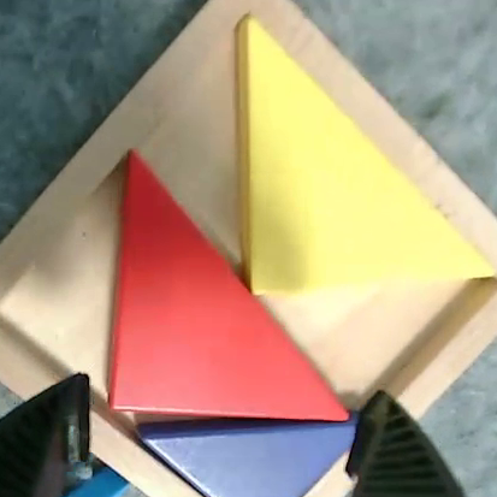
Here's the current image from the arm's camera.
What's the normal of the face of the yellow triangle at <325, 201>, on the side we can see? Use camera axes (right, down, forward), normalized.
(0.33, 0.08, -0.94)

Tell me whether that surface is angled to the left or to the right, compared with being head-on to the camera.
Right

